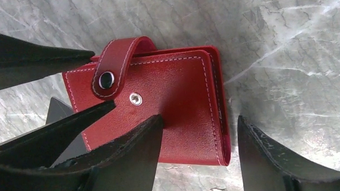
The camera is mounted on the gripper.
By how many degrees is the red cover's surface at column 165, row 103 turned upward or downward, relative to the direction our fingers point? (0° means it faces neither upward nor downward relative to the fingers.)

up by 30°

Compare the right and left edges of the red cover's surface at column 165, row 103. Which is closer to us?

right

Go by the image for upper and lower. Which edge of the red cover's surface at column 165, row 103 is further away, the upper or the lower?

lower

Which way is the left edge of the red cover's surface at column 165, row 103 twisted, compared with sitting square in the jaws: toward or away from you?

away

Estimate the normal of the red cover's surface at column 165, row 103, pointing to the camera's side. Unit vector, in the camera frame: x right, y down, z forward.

(-0.42, 0.35, -0.84)

